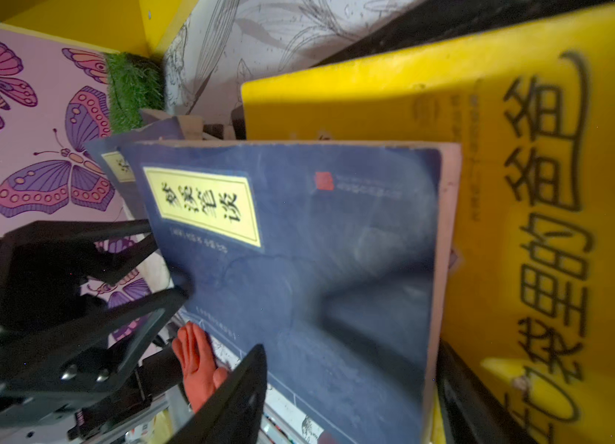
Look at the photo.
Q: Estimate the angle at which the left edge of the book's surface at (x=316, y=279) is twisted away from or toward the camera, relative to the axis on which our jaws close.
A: Away from the camera by 34°.
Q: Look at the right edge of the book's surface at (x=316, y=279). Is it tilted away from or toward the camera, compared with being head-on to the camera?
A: Toward the camera.
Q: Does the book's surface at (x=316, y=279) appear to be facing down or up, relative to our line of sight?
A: Down.
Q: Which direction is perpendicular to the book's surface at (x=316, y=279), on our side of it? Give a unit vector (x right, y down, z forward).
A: (-0.67, 0.32, -0.67)
